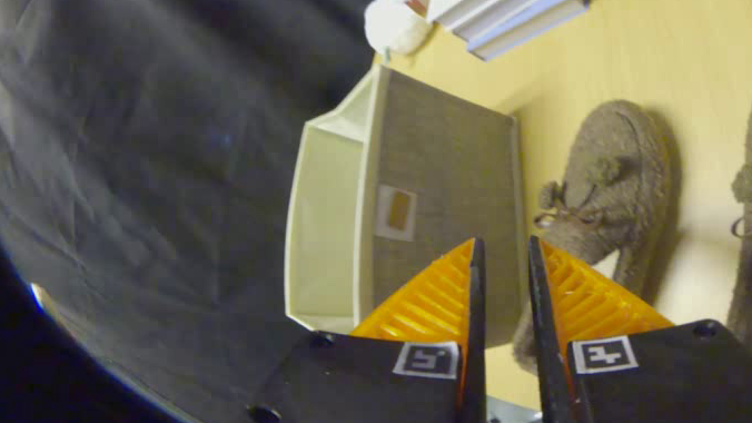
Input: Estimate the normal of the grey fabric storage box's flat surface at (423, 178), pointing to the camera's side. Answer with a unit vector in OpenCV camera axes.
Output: (0.52, -0.09, -0.85)
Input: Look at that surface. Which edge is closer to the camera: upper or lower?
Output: lower
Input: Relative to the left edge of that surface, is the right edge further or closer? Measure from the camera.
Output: further
